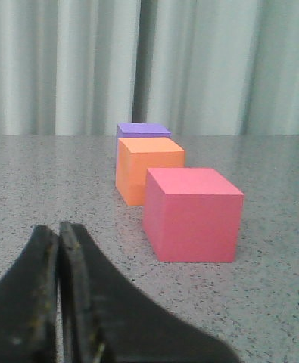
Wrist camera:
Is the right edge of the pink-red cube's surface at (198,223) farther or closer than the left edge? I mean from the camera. farther
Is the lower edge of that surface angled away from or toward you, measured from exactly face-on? away
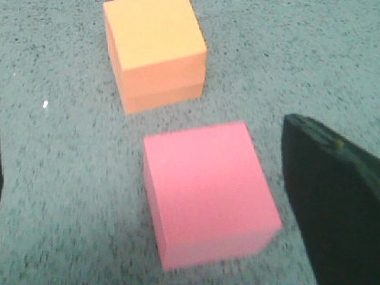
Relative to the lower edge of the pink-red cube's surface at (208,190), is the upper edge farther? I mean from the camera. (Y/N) Y
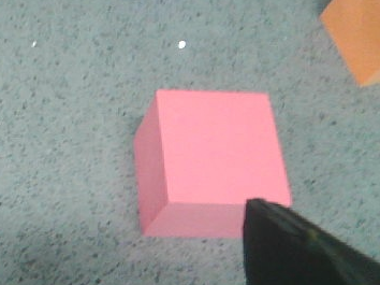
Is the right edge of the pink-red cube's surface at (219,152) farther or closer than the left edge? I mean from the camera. farther
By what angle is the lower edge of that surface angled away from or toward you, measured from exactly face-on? 24 deg toward
